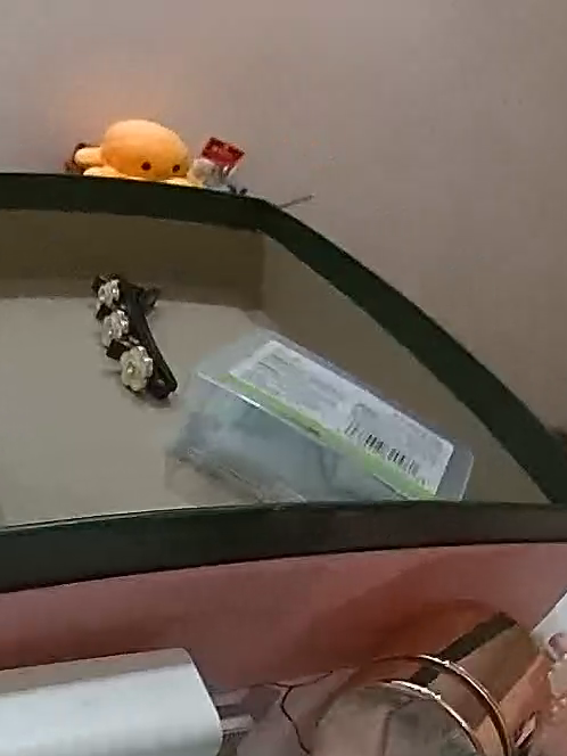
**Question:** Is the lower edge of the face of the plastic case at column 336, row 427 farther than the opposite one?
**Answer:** nope

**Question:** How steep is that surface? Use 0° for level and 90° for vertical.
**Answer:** 1 deg

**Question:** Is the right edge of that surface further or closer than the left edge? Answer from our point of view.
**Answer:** further

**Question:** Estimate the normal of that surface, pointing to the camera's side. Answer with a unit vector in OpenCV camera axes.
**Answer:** x=0.34, y=-0.83, z=-0.45

